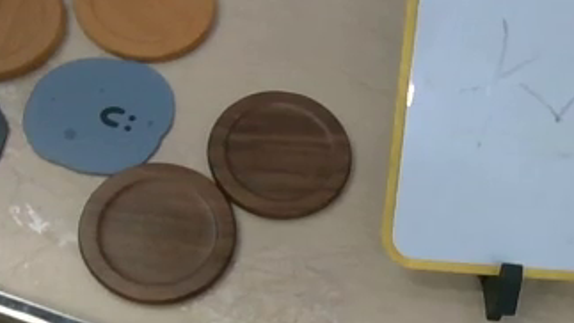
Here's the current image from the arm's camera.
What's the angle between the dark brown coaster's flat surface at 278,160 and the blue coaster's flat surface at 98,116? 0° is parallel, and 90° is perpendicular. 0°
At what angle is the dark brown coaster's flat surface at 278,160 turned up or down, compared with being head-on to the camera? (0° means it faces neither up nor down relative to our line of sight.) Up by 29°
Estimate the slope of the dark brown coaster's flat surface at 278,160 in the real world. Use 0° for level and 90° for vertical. 0°
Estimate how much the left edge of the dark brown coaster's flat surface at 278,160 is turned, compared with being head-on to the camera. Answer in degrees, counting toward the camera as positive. 3
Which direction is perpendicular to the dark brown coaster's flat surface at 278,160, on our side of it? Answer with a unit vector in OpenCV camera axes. (0.06, -0.49, -0.87)
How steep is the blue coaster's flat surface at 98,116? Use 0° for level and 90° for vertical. 0°
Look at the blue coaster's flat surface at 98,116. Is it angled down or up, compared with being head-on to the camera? Up
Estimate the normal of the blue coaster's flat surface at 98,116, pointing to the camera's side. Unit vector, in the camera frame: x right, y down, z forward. (0.06, -0.48, -0.88)
